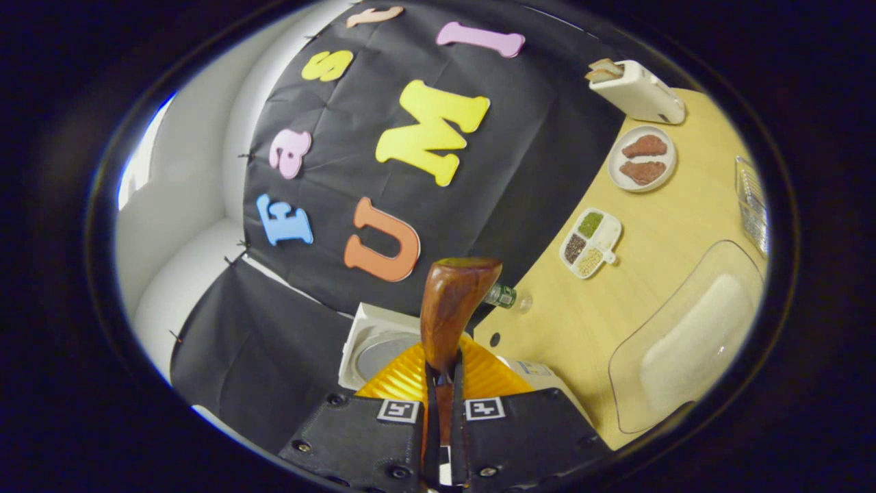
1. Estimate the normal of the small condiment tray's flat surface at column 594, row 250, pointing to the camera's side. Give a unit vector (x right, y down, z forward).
(-0.91, -0.39, -0.13)
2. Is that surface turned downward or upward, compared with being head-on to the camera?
upward
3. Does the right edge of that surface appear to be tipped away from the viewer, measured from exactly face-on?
no
